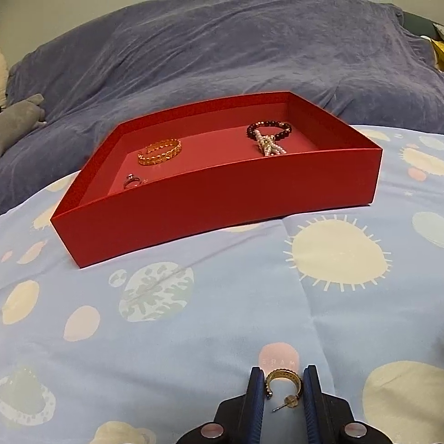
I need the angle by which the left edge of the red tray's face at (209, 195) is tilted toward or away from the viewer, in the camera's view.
toward by 5°

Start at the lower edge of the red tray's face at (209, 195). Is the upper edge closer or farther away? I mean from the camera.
closer

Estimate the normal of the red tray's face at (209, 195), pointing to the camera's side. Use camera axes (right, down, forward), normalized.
[0.12, 0.56, -0.82]

